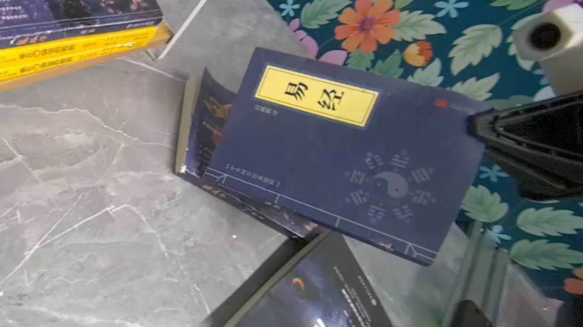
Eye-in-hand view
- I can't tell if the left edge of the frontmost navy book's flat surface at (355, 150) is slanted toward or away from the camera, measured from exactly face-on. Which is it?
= toward the camera
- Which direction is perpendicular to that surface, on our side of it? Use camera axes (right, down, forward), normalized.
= [0.22, 0.01, -0.98]
